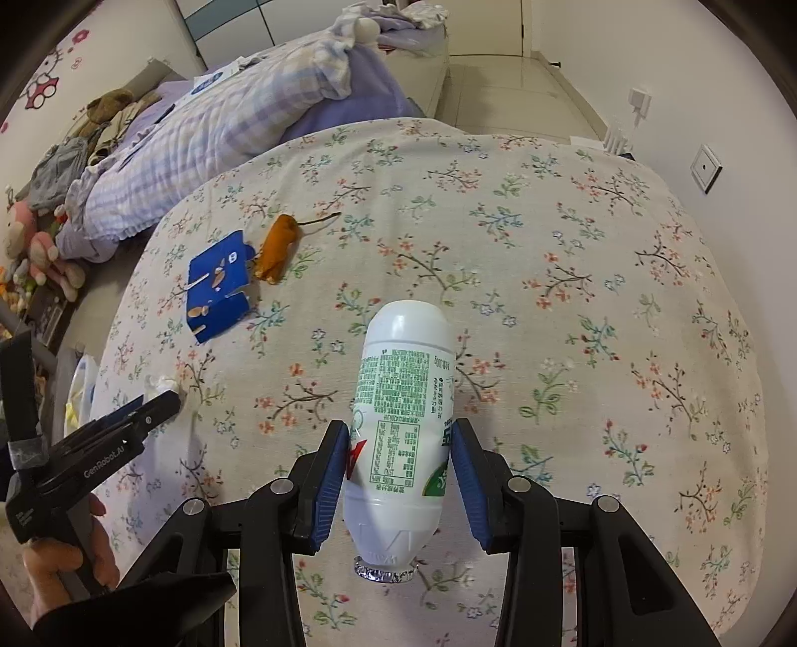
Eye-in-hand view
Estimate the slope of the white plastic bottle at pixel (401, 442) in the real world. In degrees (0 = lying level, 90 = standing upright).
2 degrees

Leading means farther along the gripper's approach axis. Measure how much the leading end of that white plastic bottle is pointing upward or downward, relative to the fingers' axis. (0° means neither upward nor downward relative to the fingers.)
upward by 55 degrees

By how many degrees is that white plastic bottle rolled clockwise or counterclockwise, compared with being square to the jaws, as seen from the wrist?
clockwise by 7 degrees

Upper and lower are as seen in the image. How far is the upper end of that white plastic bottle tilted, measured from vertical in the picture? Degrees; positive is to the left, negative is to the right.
-6

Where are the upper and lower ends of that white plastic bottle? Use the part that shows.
(415, 300) and (385, 582)

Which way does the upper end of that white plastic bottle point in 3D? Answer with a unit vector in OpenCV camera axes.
[0.11, -0.90, 0.43]

